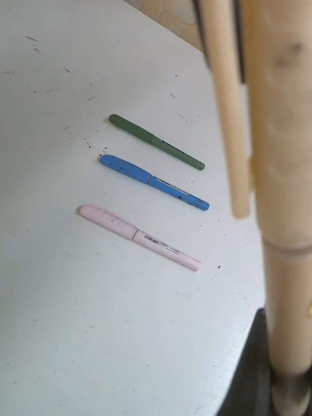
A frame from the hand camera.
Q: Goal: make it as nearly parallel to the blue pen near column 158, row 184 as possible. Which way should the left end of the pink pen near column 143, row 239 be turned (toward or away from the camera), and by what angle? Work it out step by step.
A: Ends: left column 80, row 206; right column 199, row 268
Axis, right to left (right, down, forward): x=-0.86, y=-0.49, z=0.15
Other ends: left column 101, row 156; right column 208, row 208
Other axis, right to left: x=-0.89, y=-0.45, z=0.04
Result: turn it toward the camera by 6°
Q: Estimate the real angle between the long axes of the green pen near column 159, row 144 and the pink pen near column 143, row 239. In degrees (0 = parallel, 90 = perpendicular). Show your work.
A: Ends: right column 204, row 168; left column 109, row 116
Axis, left to right (right, down, forward): x=0.89, y=0.46, z=-0.05
Other ends: right column 199, row 268; left column 80, row 206
Other axis, left to right: x=0.86, y=0.49, z=-0.15
Result: 6°
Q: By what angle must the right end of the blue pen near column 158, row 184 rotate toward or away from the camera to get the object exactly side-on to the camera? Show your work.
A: Ends: right column 208, row 208; left column 101, row 156
Axis, left to right (right, down, forward): x=0.89, y=0.45, z=-0.04
Result: turn it away from the camera by 4°
